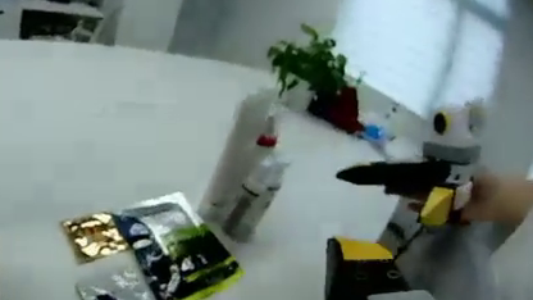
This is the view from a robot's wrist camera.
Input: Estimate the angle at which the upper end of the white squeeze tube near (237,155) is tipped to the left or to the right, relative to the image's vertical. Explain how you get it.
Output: Ends: upper (263,86); lower (207,221)
Result: 23° right
